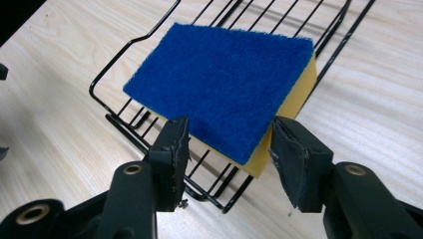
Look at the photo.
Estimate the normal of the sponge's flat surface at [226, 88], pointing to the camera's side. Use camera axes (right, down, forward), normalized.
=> [-0.35, -0.35, -0.87]
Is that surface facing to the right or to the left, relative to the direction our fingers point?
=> to the left
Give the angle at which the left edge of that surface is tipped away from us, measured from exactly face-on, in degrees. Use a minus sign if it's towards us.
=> 19
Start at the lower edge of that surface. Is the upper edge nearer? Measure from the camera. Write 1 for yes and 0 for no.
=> 0
